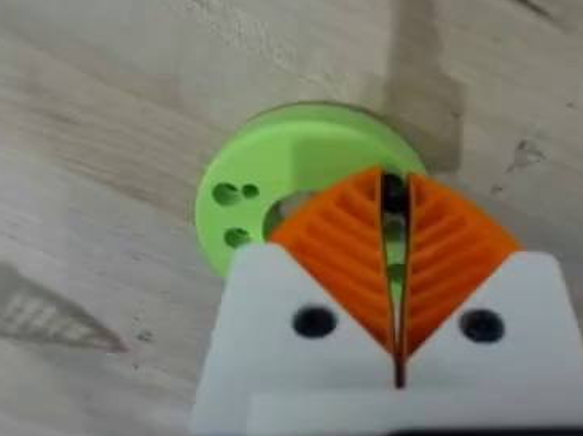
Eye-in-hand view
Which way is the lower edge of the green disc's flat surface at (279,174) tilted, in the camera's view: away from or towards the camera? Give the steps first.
Normal (right, down, forward): x=-0.18, y=0.52, z=-0.83
Result: Away from the camera
